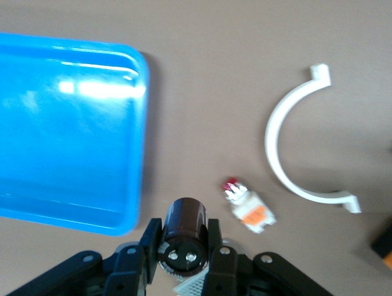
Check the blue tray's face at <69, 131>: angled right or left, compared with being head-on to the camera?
left
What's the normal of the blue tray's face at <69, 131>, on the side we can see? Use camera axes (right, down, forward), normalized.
[-0.12, 0.16, -0.98]
